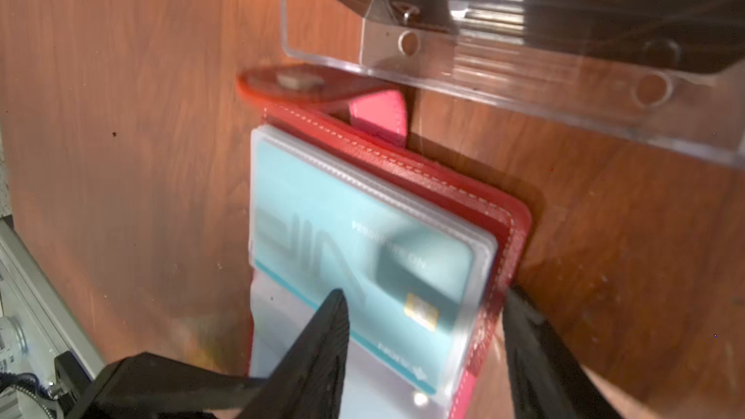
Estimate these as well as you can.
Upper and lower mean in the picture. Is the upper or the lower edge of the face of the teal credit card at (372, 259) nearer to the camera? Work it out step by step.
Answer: Normal (right, down, forward): (-0.59, 0.38, -0.72)
Result: Upper
